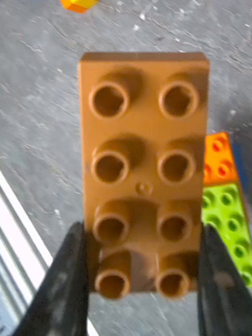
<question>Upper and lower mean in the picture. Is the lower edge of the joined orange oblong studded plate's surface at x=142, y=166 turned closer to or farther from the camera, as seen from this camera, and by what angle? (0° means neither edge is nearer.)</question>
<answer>29 degrees farther</answer>
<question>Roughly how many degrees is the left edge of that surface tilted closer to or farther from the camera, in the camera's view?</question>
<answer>3 degrees closer</answer>
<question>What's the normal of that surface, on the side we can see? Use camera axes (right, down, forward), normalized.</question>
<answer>[0.00, 0.49, -0.87]</answer>
